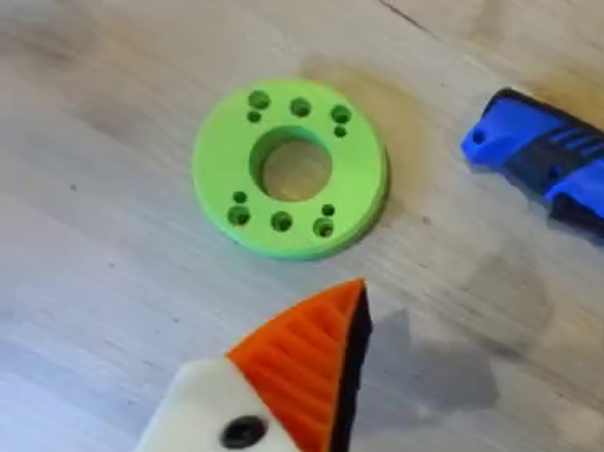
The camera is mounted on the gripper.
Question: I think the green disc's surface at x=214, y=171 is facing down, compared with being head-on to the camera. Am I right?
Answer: no

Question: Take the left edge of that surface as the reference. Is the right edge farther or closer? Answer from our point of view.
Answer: closer

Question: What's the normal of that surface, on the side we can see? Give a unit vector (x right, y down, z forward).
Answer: x=-0.16, y=-0.21, z=-0.96

